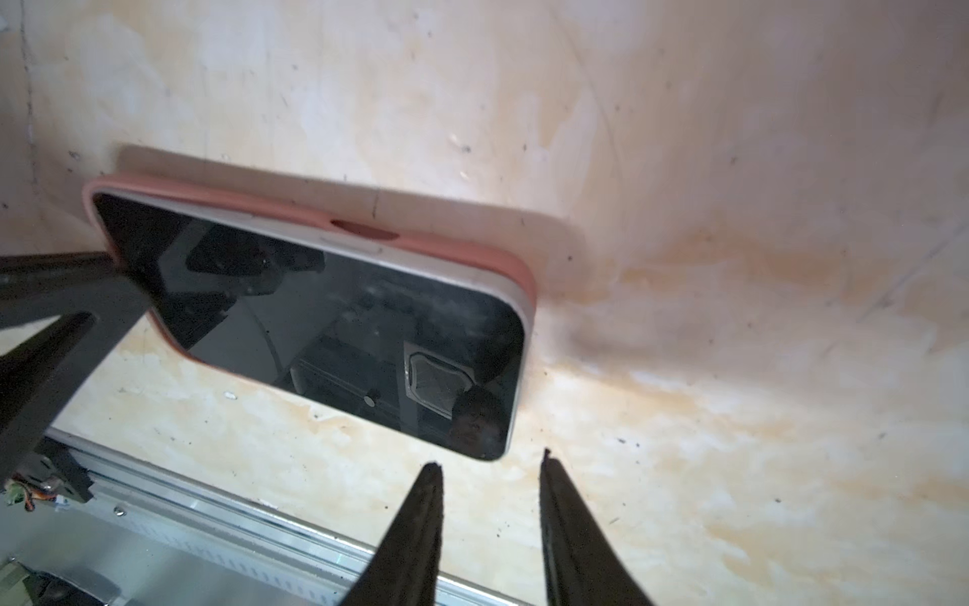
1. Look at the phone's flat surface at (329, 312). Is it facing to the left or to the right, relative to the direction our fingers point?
To the left.
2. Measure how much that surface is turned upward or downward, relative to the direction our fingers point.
7° downward.
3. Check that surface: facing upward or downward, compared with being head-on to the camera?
Downward.
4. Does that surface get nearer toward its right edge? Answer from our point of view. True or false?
True.
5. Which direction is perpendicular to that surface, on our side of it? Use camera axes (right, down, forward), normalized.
x=-0.27, y=0.56, z=-0.79
